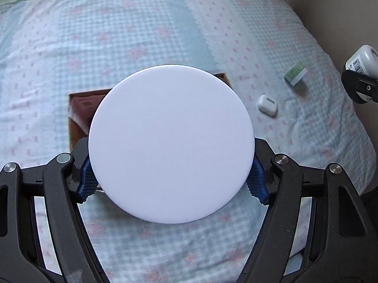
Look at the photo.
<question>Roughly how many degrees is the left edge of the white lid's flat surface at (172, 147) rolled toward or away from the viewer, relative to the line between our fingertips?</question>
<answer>away from the viewer by 1 deg</answer>
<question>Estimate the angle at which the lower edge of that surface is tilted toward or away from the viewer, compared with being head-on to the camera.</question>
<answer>toward the viewer by 6 deg</answer>
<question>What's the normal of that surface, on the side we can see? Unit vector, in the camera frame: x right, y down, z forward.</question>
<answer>x=0.06, y=-0.13, z=-0.99</answer>
